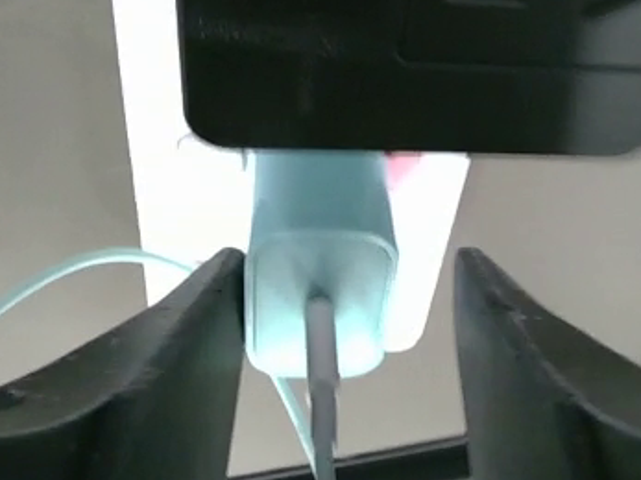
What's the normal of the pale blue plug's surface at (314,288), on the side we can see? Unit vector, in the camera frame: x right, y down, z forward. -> [-0.05, 0.55, -0.83]
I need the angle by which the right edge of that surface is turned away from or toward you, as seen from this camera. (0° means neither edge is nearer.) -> toward by 4 degrees
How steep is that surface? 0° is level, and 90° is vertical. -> 14 degrees
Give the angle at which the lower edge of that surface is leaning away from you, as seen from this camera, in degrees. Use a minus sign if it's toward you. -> 37
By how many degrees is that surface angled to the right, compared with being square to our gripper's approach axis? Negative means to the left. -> 0
